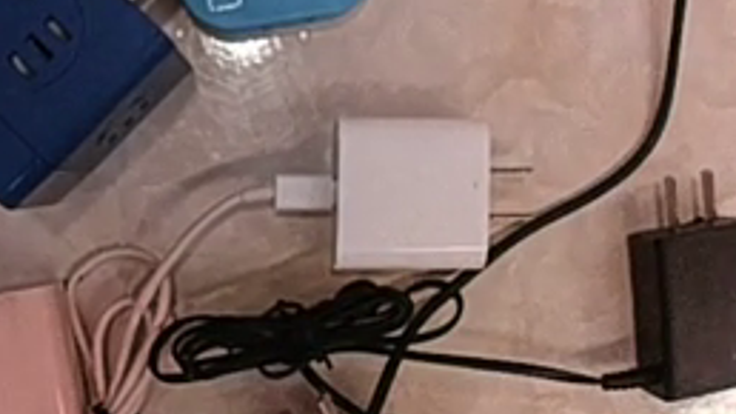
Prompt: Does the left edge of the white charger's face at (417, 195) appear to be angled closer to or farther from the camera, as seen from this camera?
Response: Closer to the camera.

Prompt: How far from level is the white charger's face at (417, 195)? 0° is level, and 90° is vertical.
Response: 1 degree.

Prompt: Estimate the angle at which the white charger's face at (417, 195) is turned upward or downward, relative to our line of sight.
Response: 0 degrees.

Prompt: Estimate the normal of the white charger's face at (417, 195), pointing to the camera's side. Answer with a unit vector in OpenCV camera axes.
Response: x=0.10, y=0.01, z=-1.00

